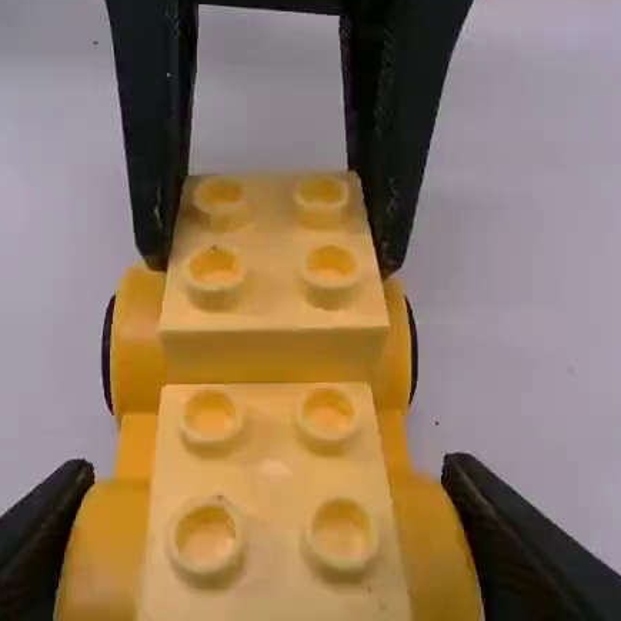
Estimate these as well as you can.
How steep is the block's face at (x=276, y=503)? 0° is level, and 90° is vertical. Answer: 2°
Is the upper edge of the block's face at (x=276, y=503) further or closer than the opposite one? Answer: further
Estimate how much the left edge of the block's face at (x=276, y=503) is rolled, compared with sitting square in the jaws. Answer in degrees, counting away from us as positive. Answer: 0
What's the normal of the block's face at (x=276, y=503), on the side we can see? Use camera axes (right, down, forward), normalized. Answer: (0.03, -0.66, -0.75)
